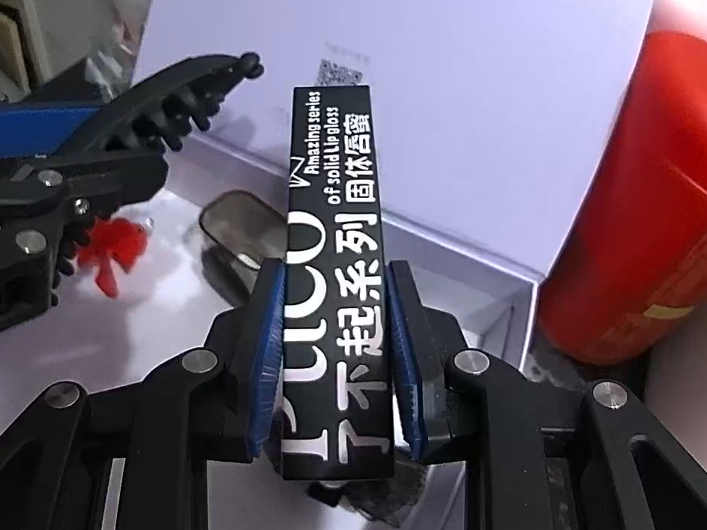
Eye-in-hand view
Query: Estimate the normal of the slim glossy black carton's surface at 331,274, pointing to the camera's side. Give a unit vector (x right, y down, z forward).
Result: [0.00, -0.39, -0.92]
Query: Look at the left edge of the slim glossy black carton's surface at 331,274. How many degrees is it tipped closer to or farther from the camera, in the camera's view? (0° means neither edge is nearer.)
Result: farther from the camera by 3 degrees
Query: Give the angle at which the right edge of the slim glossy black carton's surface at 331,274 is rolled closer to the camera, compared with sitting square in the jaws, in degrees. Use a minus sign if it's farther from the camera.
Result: 2
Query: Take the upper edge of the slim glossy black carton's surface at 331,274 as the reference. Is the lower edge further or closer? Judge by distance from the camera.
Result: closer
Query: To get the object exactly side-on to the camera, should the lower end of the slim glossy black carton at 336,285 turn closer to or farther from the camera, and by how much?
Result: turn it farther from the camera by 25 degrees
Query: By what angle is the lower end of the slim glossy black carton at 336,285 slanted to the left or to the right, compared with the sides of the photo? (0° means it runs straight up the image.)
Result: to the left by 1 degree
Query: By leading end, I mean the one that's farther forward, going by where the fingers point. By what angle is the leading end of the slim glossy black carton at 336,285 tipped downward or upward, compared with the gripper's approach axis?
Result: upward by 38 degrees
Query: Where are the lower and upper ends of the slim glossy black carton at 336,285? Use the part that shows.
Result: 334,483 and 339,85
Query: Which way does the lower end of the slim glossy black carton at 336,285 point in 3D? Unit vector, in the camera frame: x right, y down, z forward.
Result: [0.01, 0.92, -0.39]
